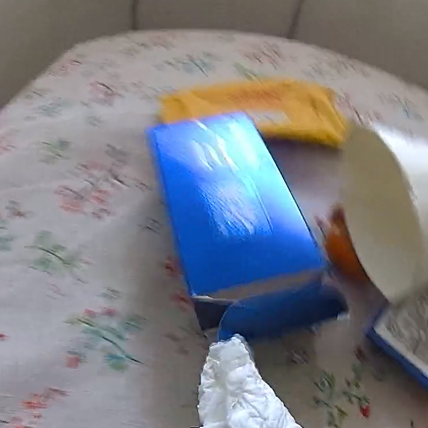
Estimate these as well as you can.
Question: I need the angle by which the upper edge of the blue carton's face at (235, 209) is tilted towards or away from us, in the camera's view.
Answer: 40 deg away from us

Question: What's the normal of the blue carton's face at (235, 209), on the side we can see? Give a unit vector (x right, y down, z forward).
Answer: x=0.05, y=-0.63, z=-0.78

